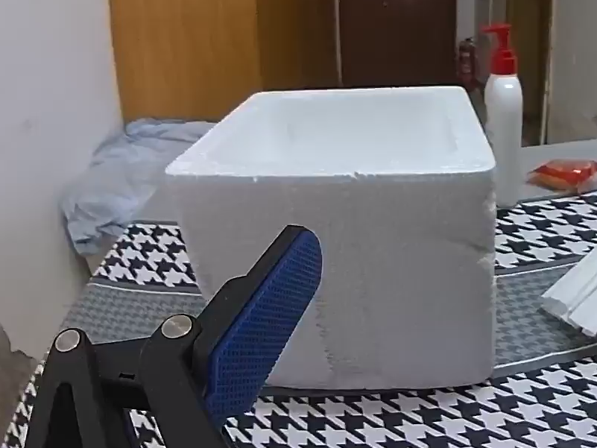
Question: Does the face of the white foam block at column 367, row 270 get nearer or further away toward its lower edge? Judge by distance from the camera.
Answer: further away

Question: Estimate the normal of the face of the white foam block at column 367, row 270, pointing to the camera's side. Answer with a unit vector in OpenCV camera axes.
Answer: x=-0.21, y=0.51, z=-0.83

